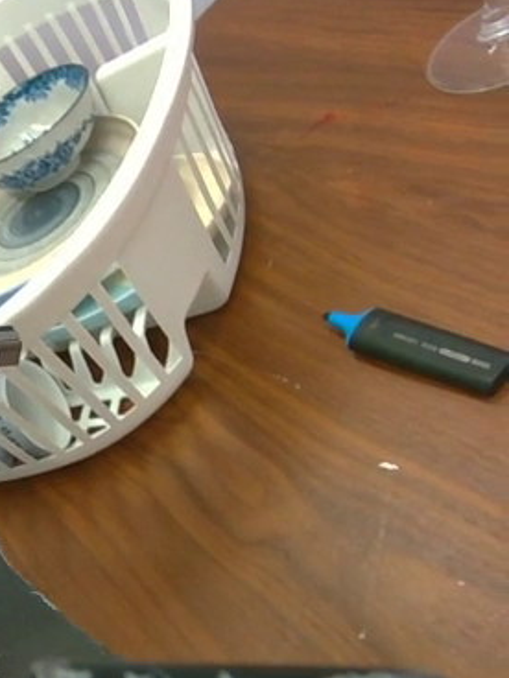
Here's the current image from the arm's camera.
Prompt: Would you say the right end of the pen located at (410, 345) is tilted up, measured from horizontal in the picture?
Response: No.

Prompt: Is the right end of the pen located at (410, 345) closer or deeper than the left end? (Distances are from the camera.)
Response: Closer.

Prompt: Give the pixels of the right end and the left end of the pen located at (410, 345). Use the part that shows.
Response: (505, 378) and (324, 315)

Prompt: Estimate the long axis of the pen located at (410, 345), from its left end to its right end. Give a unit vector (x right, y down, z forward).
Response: x=0.75, y=0.35, z=-0.56

